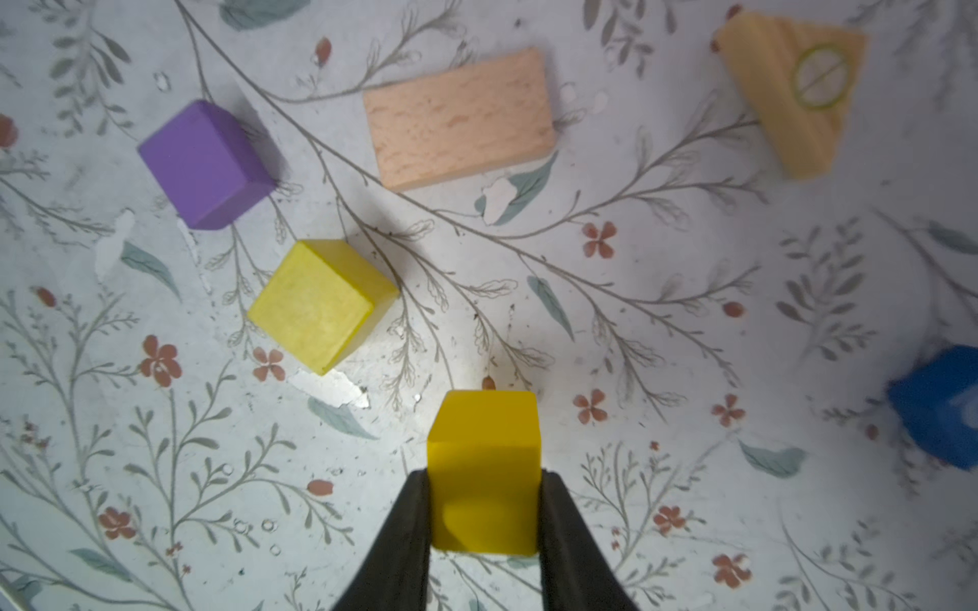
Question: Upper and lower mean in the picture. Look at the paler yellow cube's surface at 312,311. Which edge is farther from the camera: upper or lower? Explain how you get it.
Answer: Normal (right, down, forward): (-0.02, 0.16, -0.99)
Result: the lower edge

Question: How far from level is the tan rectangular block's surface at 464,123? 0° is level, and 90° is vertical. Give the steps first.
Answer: Normal (right, down, forward): (-0.02, 0.18, -0.98)
Up: (-0.02, 0.17, -0.99)
Result: 1°

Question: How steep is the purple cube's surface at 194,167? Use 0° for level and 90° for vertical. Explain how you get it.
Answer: Normal (right, down, forward): (-0.03, 0.17, -0.99)
Up: (-0.02, 0.17, -0.99)
Result: 0°

